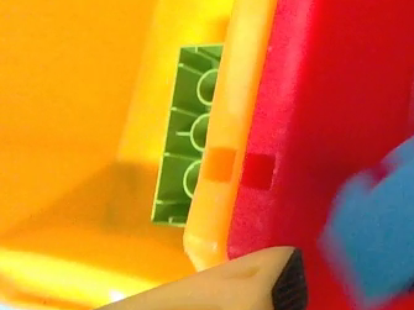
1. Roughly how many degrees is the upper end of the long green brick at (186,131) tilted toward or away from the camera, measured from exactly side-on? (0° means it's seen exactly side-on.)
Away by 6°
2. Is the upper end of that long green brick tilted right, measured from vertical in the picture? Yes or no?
Yes
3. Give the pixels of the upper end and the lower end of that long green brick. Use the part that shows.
(202,41) and (170,225)
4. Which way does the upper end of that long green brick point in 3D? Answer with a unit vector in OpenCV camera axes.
x=0.13, y=-0.99, z=0.06
